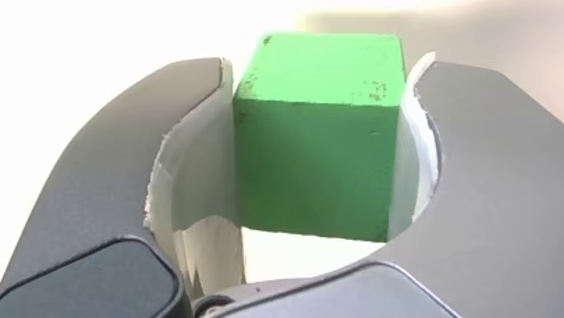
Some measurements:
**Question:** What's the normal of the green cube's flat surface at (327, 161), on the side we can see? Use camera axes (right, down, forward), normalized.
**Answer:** [-0.10, 0.47, -0.88]

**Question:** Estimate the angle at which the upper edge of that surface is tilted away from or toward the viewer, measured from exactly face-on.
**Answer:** toward the viewer by 28 deg

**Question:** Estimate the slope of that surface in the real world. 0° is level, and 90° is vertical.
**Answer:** 6 deg

